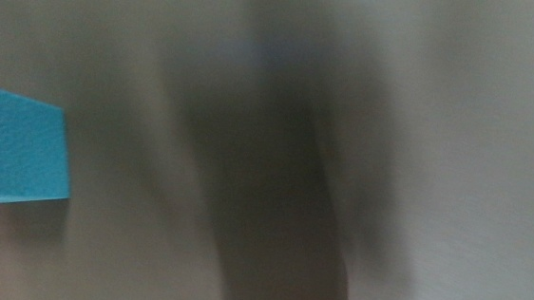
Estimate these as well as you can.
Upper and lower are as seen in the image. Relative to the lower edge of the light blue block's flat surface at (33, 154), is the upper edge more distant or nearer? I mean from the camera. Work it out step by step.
Normal (right, down, forward): (0.95, -0.12, -0.29)
Result: More distant
